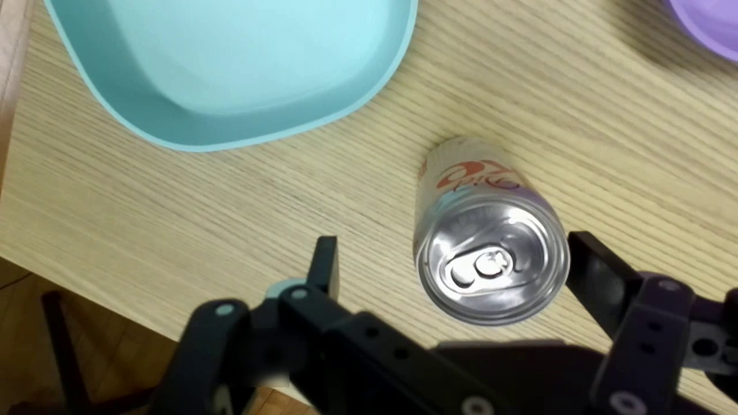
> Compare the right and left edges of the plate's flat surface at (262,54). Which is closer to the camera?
right
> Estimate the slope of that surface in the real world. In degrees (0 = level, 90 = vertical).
4 degrees
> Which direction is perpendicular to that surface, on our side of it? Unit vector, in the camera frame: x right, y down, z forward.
x=-0.12, y=0.28, z=-0.95
